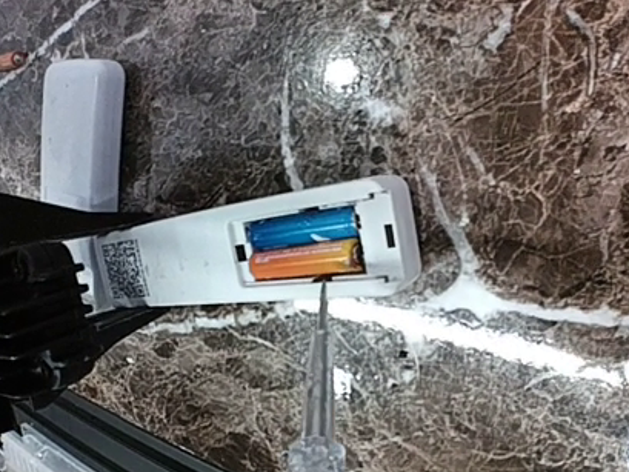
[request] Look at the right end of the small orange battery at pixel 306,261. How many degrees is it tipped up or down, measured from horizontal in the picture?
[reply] 6° up
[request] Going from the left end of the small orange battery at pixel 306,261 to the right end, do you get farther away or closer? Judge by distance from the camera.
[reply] Closer
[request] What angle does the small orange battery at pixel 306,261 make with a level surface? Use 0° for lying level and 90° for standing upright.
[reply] 1°
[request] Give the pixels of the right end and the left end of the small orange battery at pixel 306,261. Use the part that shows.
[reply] 362,255 and 250,267
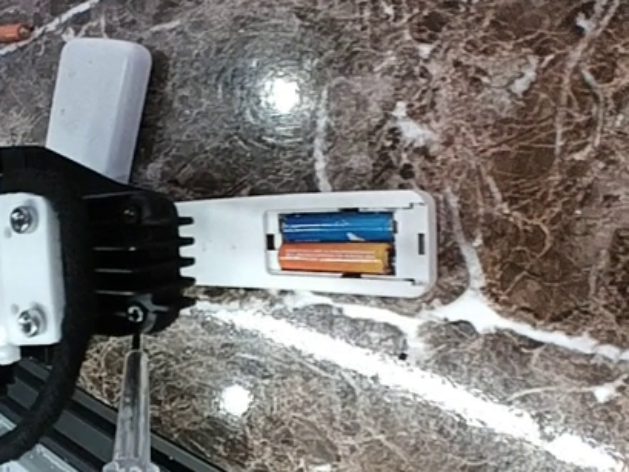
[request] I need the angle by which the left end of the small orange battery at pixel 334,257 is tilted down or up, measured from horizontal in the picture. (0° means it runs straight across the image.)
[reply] 1° up
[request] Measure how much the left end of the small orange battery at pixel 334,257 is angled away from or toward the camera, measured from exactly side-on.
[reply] 22° away from the camera
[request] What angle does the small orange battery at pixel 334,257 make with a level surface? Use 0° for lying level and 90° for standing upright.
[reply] 1°
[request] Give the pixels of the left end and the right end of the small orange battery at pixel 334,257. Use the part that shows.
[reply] 279,257 and 389,259
